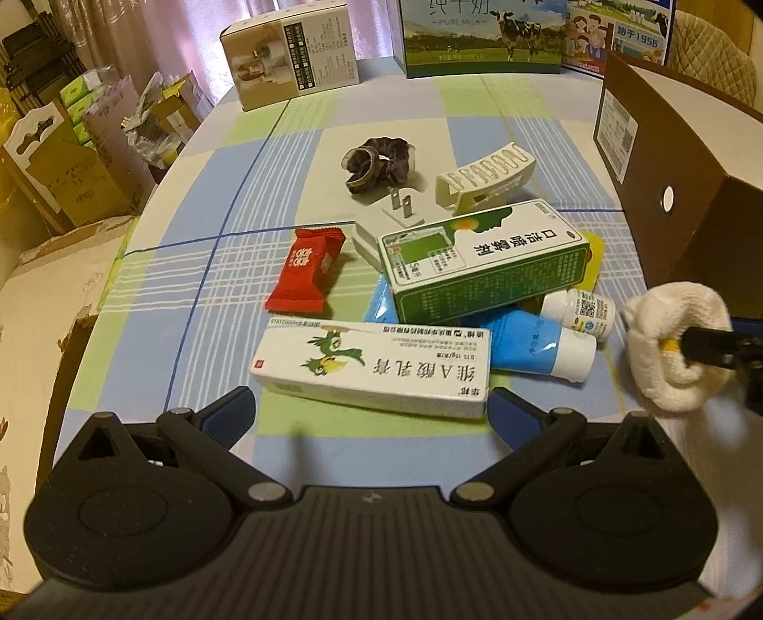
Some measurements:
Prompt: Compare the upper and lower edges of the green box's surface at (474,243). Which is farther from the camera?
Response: Upper

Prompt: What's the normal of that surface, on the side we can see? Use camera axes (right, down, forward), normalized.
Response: x=-0.19, y=-0.69, z=-0.70

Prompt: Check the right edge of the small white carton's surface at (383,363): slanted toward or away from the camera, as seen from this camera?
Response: Toward

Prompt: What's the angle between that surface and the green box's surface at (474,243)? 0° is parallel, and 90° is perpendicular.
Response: 9 deg

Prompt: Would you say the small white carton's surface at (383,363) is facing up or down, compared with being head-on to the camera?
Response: Up

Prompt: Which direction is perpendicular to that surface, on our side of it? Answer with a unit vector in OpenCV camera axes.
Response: x=-0.20, y=-0.56, z=-0.80

